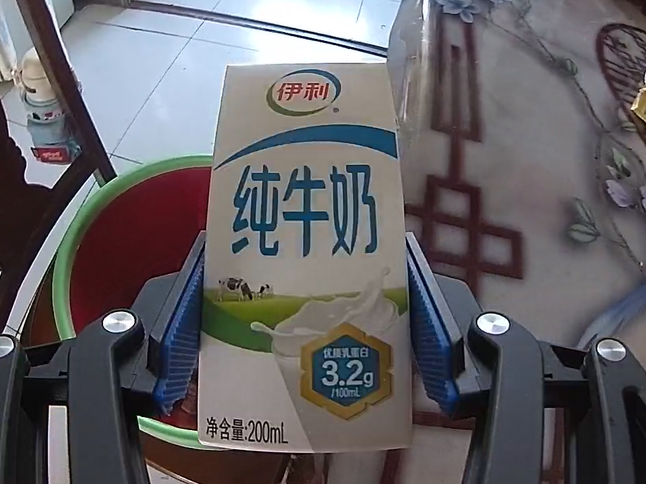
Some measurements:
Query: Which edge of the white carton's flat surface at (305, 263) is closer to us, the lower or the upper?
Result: Lower.
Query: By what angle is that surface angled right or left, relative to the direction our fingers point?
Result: 2 deg left.
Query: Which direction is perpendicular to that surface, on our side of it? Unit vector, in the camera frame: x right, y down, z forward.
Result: [0.02, -0.21, -0.98]
